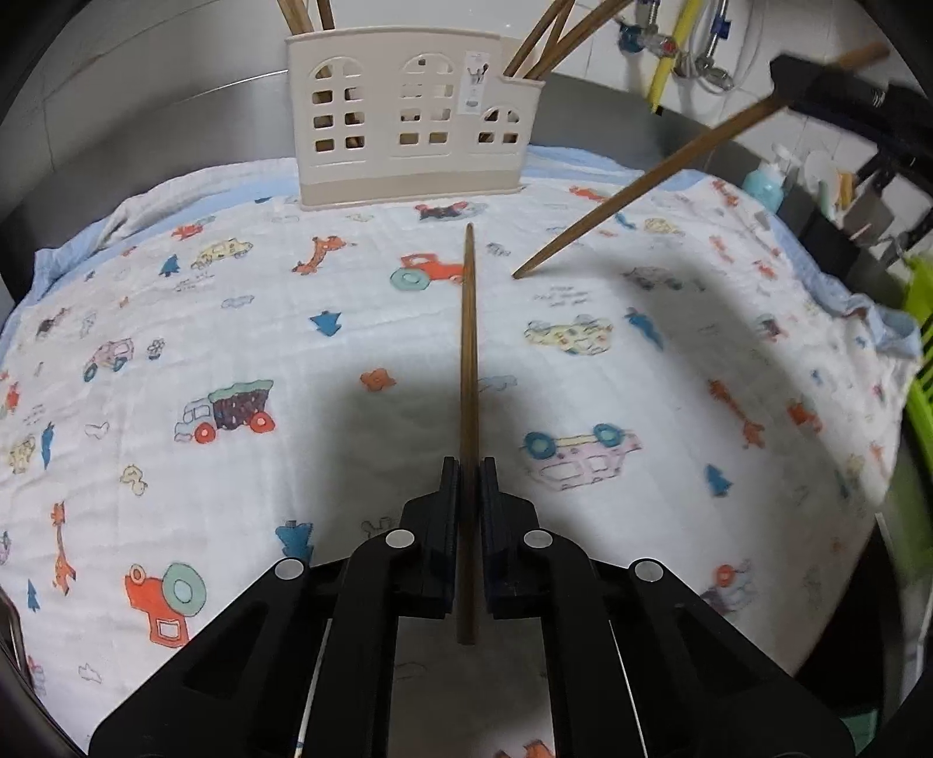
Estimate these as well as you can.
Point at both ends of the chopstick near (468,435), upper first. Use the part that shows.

(469,223) and (467,644)

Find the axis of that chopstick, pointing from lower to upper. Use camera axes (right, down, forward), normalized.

[0.01, -0.79, 0.61]

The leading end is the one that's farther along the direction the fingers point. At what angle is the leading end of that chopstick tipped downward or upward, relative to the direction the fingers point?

37° up.

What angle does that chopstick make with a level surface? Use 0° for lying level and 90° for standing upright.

1°.

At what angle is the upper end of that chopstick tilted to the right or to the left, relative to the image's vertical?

0°.

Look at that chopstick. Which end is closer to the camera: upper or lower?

Lower.

